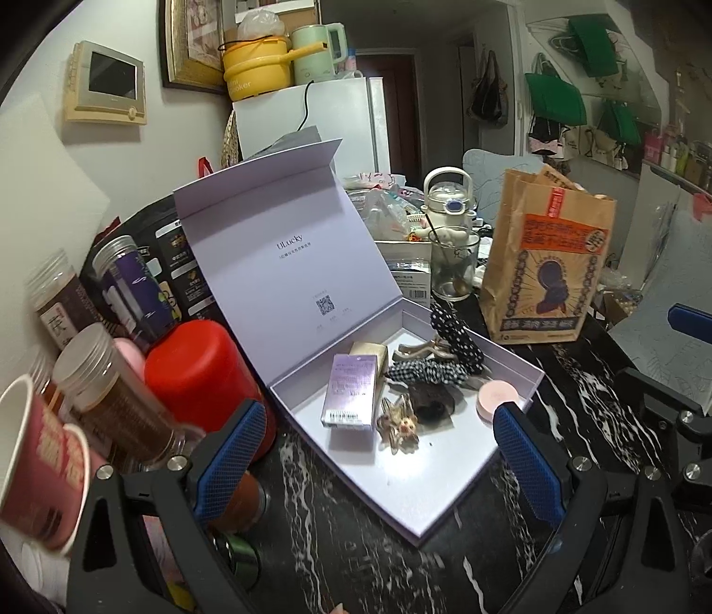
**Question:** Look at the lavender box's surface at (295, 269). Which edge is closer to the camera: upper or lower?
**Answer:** the lower edge

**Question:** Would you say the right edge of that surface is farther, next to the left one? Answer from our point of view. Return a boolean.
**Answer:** true

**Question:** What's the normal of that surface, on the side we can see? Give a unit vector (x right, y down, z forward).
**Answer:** x=0.44, y=-0.15, z=-0.88

